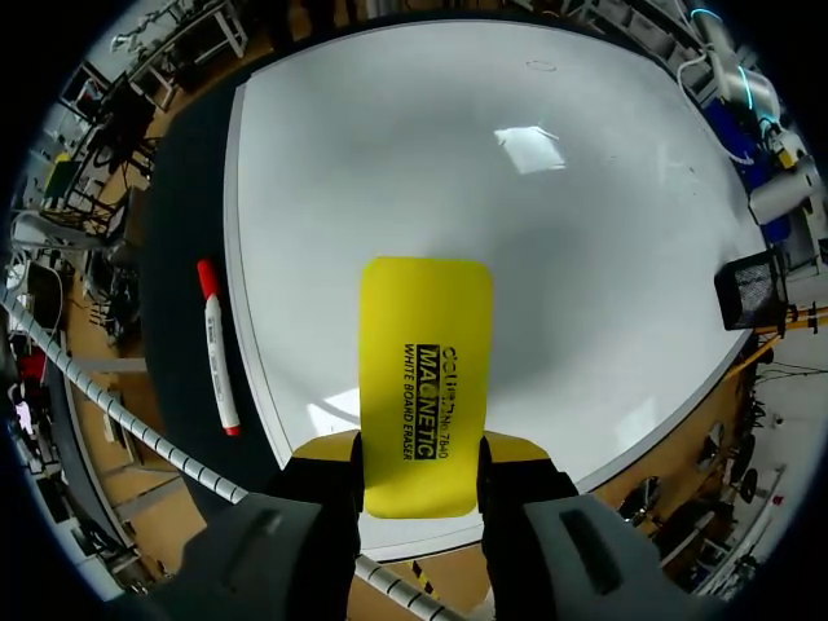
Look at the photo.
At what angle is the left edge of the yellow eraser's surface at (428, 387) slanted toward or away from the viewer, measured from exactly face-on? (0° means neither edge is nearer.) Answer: Toward by 6 degrees
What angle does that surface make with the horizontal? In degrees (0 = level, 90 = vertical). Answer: 6 degrees
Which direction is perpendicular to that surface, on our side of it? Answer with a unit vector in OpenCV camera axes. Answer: [0.05, -0.07, -1.00]
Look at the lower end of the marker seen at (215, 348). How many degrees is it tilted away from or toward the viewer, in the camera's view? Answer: Toward by 9 degrees
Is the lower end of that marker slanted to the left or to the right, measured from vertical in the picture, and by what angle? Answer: Right by 8 degrees
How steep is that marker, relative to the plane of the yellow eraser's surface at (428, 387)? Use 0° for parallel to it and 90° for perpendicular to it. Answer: 5 degrees
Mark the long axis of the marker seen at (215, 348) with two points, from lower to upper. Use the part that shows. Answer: (234, 435) and (210, 259)
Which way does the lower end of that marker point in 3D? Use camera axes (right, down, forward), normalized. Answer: [0.23, 0.96, -0.14]
